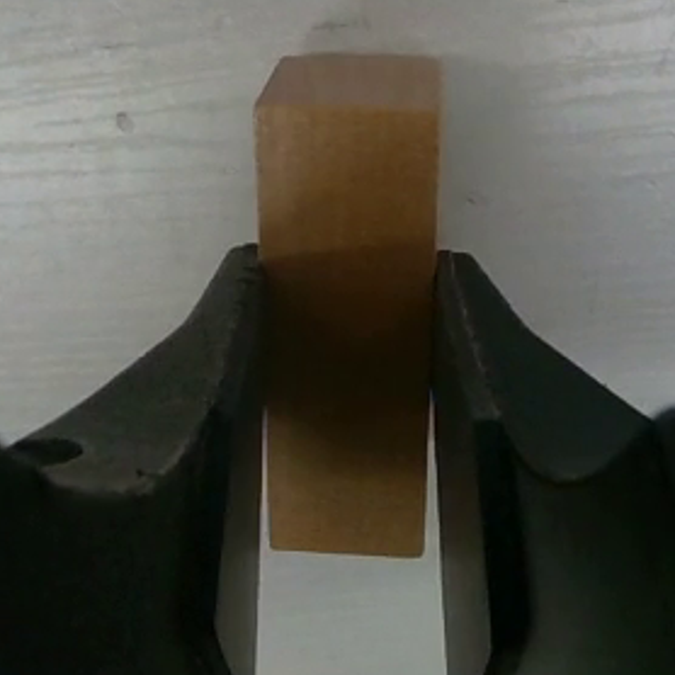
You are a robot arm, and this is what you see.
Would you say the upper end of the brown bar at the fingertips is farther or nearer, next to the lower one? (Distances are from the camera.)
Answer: nearer
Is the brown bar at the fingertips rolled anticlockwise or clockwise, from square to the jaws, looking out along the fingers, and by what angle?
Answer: 1 degree clockwise
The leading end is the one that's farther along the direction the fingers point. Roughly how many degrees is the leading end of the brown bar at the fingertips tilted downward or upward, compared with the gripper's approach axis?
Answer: 59 degrees up
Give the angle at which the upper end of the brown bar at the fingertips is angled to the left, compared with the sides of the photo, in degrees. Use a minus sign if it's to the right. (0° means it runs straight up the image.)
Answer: 0
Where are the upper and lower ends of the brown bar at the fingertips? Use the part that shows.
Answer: (348, 54) and (346, 557)
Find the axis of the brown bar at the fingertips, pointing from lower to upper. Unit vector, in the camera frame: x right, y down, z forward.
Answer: (0.00, -0.86, -0.51)
